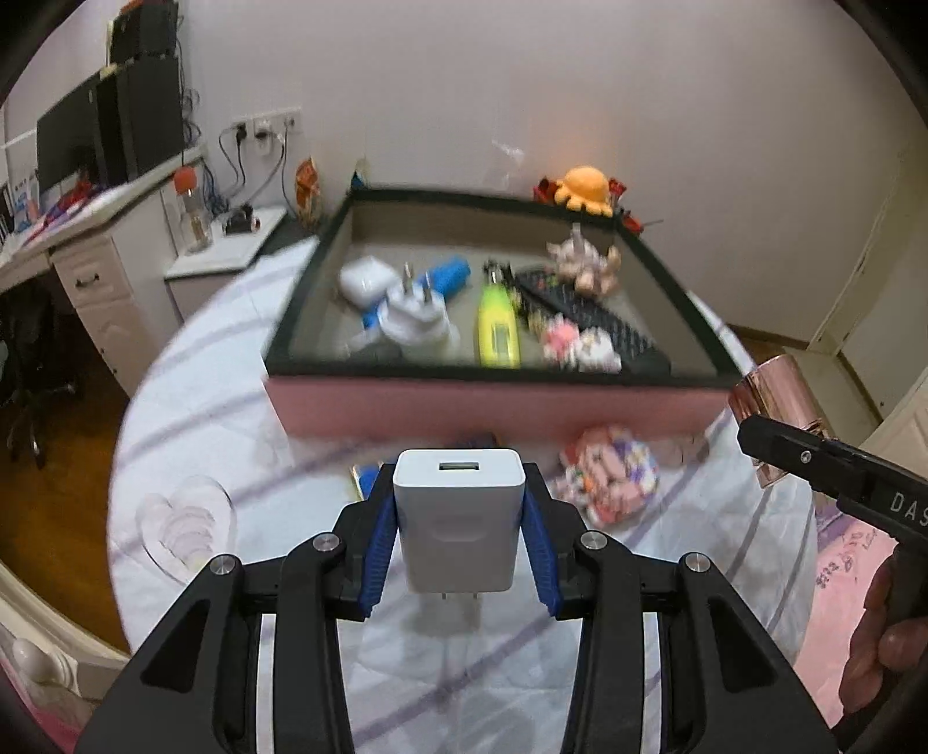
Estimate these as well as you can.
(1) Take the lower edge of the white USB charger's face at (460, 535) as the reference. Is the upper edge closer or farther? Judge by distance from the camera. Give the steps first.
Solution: Normal (right, down, forward): x=0.04, y=0.24, z=-0.97
Result: Closer
